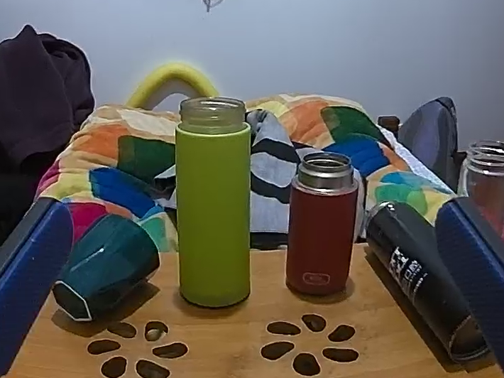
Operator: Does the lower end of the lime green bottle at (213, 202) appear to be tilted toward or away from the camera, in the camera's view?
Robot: away from the camera
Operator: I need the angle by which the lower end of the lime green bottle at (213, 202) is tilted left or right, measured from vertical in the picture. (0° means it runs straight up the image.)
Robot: 0°
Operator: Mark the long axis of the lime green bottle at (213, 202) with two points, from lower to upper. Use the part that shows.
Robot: (214, 307) and (213, 97)
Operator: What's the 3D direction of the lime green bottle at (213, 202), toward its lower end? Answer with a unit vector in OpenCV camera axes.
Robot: [-0.03, 0.93, 0.37]
